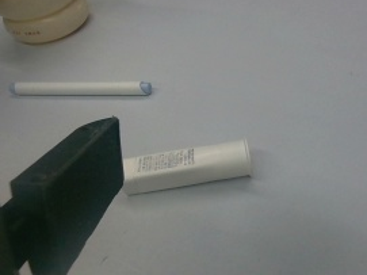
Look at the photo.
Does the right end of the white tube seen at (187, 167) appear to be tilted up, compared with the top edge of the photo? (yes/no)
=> yes
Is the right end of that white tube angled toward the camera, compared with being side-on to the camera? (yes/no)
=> yes
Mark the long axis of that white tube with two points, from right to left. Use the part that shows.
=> (249, 156) and (122, 178)
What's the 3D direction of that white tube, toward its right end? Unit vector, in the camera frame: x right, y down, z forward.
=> x=0.97, y=-0.16, z=-0.17
